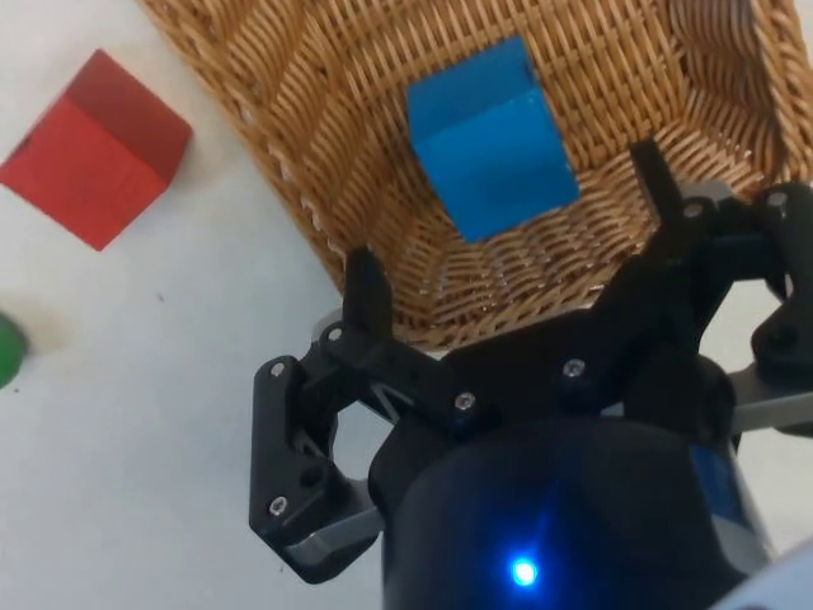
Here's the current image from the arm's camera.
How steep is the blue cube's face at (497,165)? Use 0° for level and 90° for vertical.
1°
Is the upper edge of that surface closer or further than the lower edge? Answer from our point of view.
closer
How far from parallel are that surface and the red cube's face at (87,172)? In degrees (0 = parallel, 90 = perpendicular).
3°
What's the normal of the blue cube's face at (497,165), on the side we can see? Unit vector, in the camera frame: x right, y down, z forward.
x=-0.02, y=0.62, z=-0.78
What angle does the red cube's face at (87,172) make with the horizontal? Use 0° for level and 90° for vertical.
2°
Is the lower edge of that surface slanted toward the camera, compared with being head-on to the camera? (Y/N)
N
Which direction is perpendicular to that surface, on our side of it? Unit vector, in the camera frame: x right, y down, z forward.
x=0.04, y=0.63, z=-0.78
